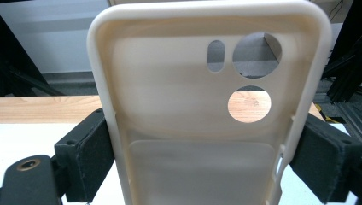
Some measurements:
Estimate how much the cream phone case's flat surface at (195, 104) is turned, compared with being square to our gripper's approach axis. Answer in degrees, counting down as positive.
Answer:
7
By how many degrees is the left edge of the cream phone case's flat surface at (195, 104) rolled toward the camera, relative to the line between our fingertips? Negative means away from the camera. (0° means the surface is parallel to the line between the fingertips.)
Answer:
-2
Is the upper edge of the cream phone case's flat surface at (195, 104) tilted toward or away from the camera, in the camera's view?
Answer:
toward
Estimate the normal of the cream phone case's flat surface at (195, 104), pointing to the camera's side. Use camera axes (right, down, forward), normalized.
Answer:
(-0.03, 0.42, -0.91)
